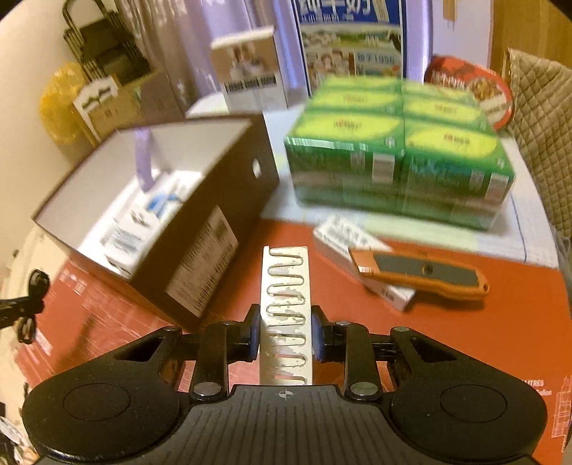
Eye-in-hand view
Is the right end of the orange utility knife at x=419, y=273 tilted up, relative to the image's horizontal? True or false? False
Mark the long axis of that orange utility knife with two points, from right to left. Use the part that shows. x=489, y=287 and x=347, y=258
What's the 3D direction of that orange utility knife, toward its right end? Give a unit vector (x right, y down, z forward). [0.94, 0.18, -0.30]
